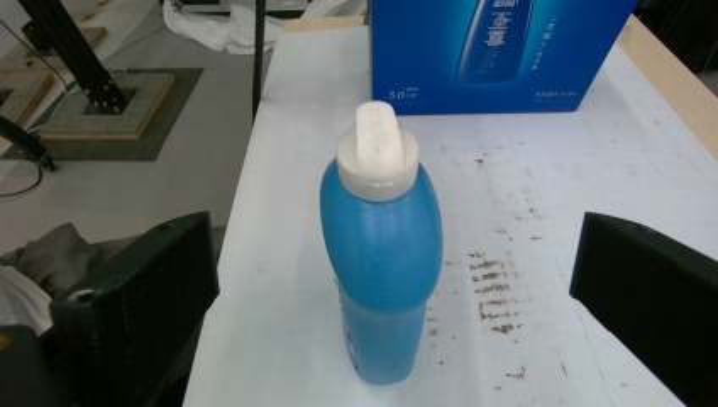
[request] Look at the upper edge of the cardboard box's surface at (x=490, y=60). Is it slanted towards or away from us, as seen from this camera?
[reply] towards
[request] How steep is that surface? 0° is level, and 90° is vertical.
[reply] 90°
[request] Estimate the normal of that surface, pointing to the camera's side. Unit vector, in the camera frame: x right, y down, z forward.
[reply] [0.00, 0.79, -0.62]
